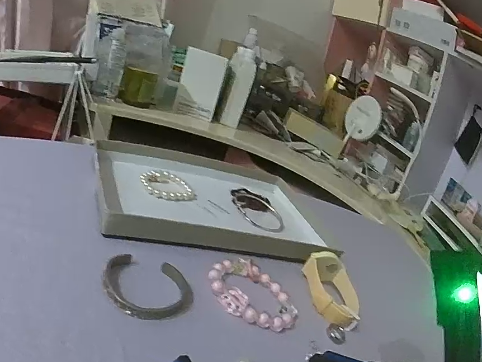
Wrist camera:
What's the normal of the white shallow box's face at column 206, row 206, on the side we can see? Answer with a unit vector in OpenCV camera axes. [0.37, -0.86, -0.34]
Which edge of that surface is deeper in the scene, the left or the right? The right edge.
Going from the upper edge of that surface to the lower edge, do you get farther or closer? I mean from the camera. Closer.
